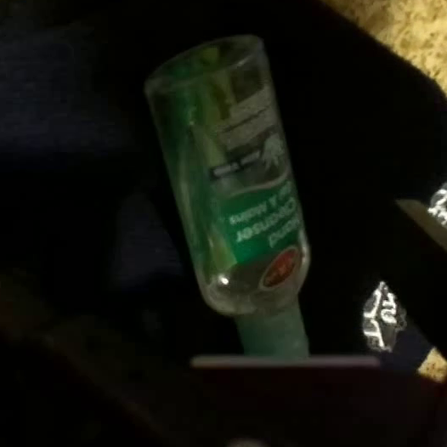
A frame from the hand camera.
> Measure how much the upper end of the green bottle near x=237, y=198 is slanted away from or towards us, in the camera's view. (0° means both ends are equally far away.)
Towards us by 29 deg
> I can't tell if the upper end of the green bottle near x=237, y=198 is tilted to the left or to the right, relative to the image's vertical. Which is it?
To the left
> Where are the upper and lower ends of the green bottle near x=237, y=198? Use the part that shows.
x=200, y=44 and x=275, y=361
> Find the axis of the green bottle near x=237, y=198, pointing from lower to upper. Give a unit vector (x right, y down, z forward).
(-0.20, -0.85, -0.48)
